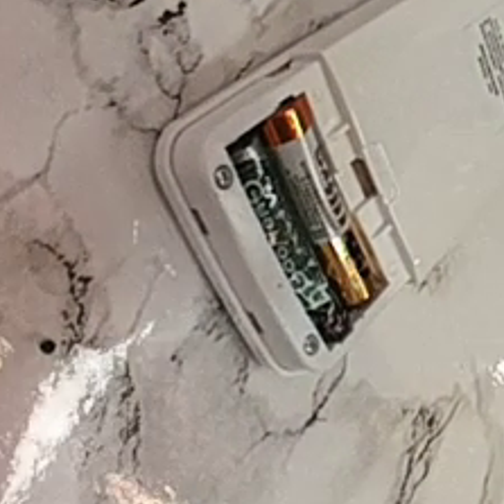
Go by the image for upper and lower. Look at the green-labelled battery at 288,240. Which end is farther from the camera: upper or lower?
The lower end.

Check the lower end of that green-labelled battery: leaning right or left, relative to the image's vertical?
Right.

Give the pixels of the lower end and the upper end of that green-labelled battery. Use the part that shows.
341,339 and 242,138

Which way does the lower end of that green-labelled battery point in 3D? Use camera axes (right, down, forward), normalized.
x=0.41, y=0.81, z=0.42

